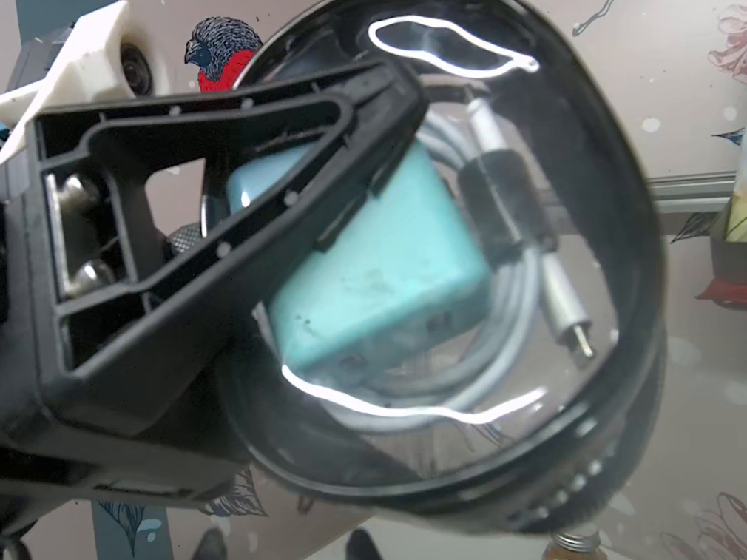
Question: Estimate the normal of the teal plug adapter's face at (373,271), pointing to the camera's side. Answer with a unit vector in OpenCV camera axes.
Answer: x=-0.18, y=-0.30, z=-0.94

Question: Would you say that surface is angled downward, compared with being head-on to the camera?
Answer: Nope.

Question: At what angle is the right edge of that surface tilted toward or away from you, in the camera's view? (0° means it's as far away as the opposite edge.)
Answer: Toward me by 11°.

